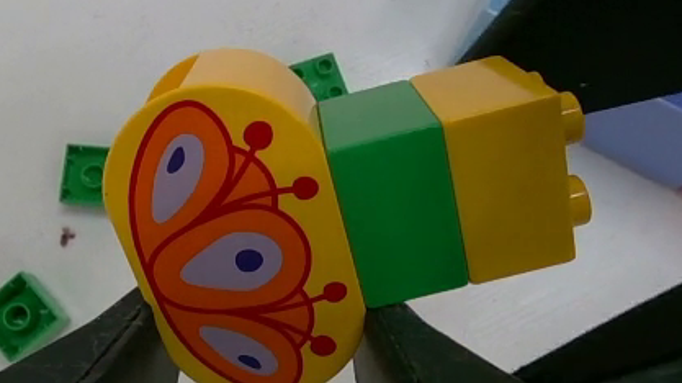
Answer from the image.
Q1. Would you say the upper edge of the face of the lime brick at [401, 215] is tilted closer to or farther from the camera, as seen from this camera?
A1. Closer to the camera.

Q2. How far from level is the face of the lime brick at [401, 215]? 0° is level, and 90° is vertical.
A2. 37 degrees.

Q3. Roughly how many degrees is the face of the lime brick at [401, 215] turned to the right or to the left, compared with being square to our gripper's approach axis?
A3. 1 degree to the left.

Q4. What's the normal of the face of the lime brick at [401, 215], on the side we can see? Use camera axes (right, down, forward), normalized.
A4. [0.05, 0.41, -0.91]

